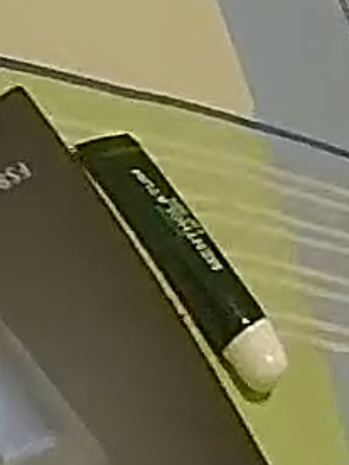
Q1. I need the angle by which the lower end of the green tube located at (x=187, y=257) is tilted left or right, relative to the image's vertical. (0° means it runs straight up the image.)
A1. 36° right

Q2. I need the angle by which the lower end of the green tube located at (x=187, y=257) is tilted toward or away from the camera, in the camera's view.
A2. 17° toward

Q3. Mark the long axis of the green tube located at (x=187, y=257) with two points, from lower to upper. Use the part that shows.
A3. (x=276, y=385) and (x=92, y=132)

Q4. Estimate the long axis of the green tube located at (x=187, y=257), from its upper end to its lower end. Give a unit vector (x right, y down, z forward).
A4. [0.60, 0.74, -0.31]

